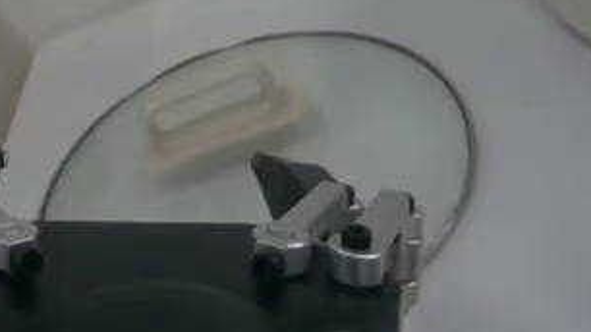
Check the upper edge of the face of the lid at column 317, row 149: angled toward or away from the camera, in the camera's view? Away from the camera
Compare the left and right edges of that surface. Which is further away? The left edge
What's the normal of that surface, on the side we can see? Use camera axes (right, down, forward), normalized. (-0.24, -0.70, -0.67)
